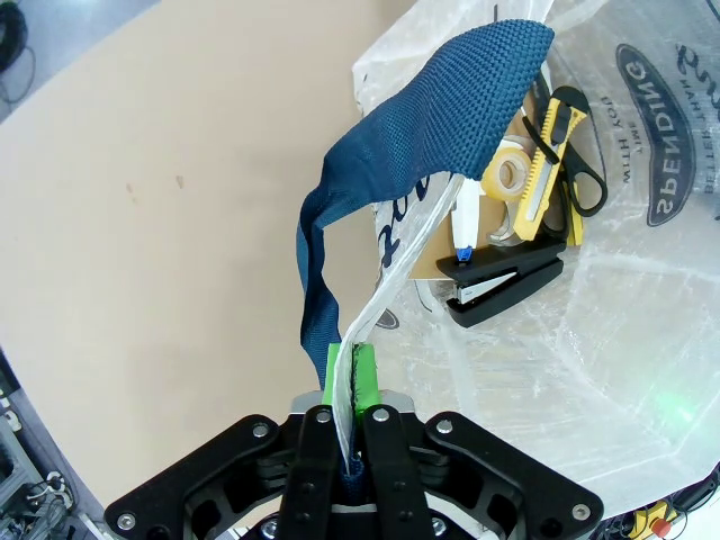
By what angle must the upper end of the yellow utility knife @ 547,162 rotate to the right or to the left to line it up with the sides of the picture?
turn it 19° left
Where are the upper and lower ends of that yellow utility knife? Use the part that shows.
570,87 and 519,237
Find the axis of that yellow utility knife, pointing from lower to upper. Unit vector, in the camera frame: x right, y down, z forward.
x=0.32, y=-0.91, z=-0.25
